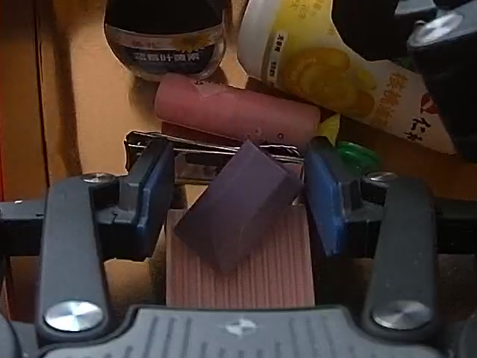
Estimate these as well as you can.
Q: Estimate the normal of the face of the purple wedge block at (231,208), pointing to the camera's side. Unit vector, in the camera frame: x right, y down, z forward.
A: x=-0.22, y=-0.02, z=-0.97
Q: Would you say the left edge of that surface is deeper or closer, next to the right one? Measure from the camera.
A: deeper
